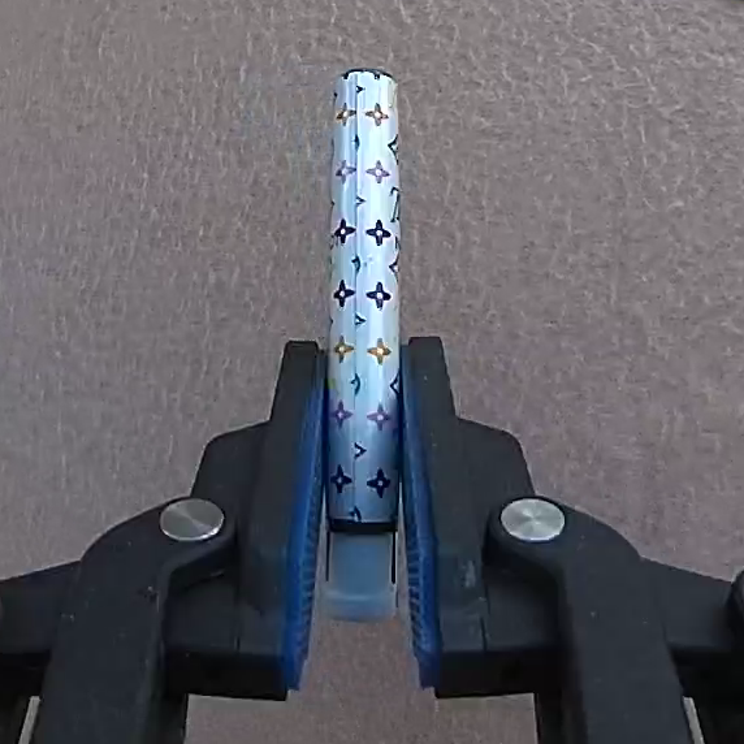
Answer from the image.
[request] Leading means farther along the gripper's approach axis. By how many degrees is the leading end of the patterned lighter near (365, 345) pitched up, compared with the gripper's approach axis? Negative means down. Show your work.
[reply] Ends: upper (370, 70); lower (359, 618)
Axis, lower to upper (right, down, forward): x=0.02, y=-0.96, z=0.26
Fingers: x=-0.01, y=-0.50, z=0.87
Result: 45
